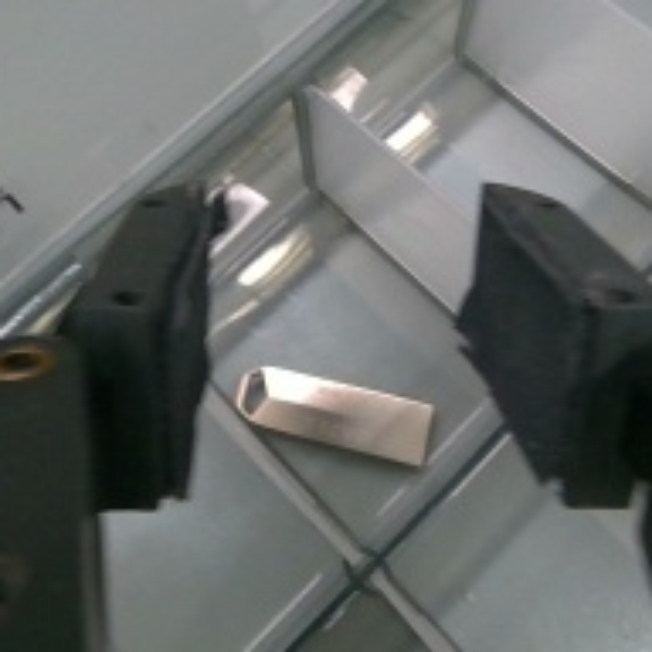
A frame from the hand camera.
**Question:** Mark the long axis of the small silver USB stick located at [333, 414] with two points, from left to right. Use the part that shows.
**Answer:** [238, 389] and [430, 438]

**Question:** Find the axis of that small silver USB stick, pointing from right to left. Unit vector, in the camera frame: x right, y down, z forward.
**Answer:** [-0.96, -0.22, 0.19]

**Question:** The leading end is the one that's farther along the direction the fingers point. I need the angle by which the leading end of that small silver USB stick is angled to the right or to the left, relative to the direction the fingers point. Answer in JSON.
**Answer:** {"direction": "left", "degrees": 73}

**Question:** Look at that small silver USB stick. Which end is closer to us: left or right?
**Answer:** the right end

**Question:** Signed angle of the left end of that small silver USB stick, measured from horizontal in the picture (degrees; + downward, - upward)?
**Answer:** -14

